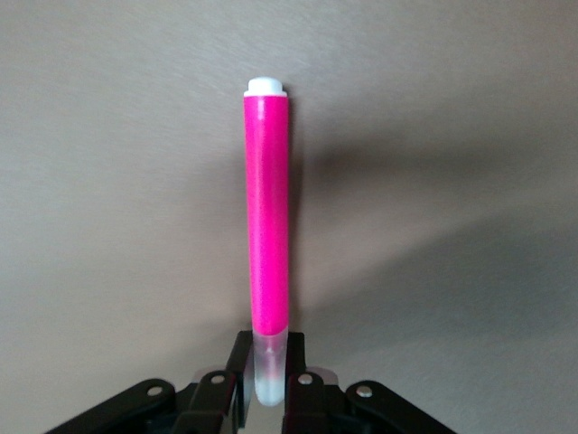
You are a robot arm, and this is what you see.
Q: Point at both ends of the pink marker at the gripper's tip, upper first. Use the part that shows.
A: (265, 77) and (271, 405)
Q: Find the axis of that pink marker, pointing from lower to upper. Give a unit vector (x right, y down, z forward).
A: [0.00, -0.97, -0.25]
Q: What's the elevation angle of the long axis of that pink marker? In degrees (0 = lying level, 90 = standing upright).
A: 5 degrees.
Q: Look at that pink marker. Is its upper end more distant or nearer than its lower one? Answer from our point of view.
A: Nearer.
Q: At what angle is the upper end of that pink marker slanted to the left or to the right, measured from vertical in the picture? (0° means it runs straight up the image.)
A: Left by 1 degree.
